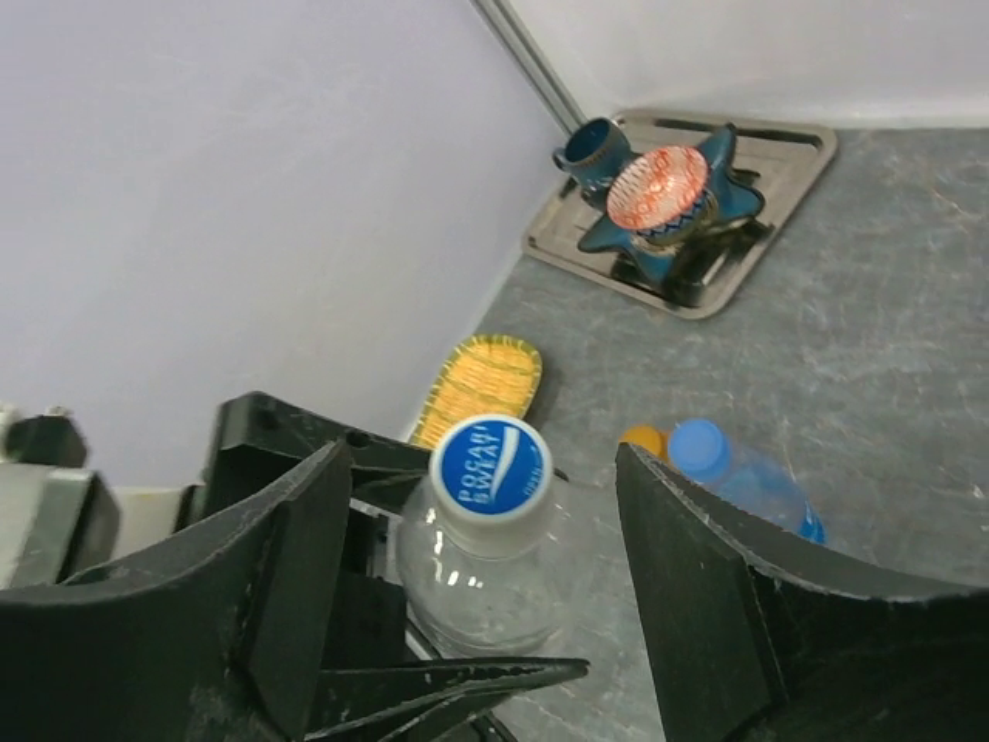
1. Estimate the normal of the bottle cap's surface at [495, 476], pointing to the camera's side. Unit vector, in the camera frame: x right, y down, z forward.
(-0.02, -0.50, -0.87)
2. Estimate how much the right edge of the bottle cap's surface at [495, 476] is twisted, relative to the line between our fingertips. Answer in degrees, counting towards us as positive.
1
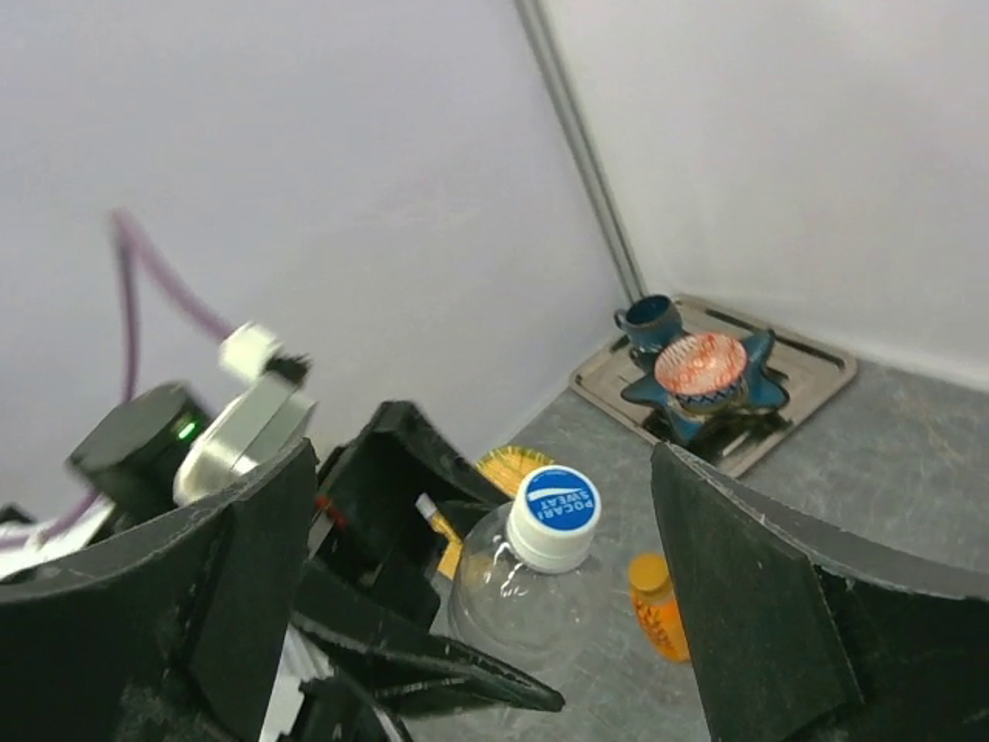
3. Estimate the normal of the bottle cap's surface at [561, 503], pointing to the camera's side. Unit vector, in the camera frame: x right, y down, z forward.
(0.15, -0.65, -0.75)
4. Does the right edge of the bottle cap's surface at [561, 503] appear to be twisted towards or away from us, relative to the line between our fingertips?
away
